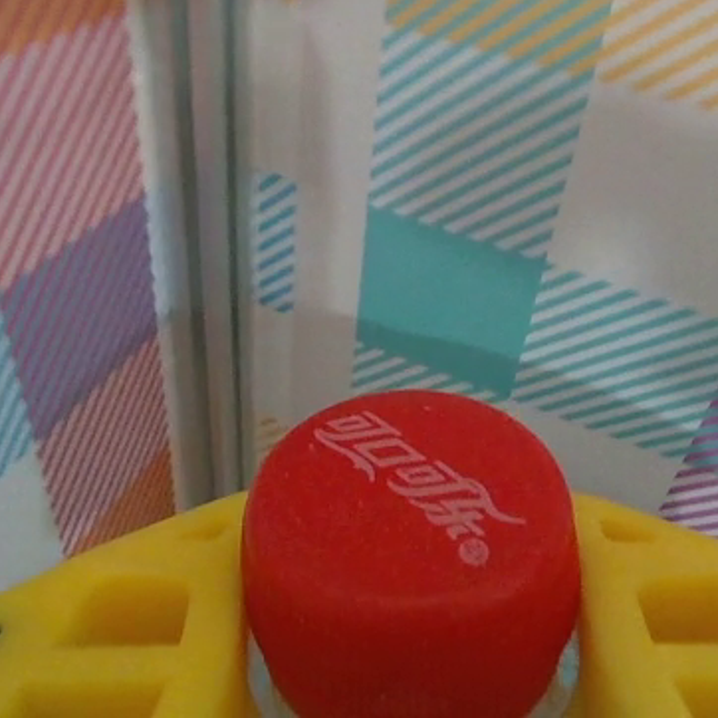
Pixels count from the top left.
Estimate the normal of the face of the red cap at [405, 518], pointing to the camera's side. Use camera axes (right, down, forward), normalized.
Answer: x=-0.04, y=-0.80, z=-0.60
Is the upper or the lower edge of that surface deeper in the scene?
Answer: Upper.
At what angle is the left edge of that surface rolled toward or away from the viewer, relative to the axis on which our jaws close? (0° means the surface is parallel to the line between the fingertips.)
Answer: 0°.
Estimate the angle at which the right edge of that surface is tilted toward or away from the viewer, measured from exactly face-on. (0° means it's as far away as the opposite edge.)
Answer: 1° toward.
